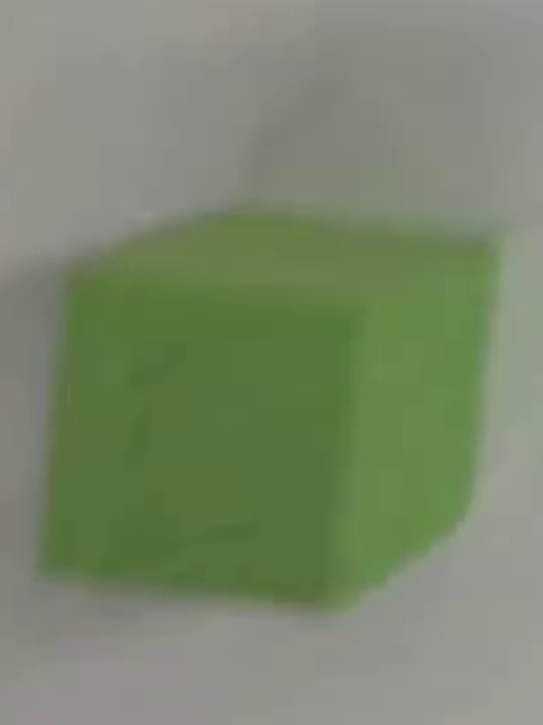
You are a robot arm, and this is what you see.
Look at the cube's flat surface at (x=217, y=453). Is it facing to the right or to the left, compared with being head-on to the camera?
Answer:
left
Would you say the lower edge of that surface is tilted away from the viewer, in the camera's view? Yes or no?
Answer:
yes
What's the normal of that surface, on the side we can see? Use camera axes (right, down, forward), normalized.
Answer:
[-0.48, 0.20, -0.85]
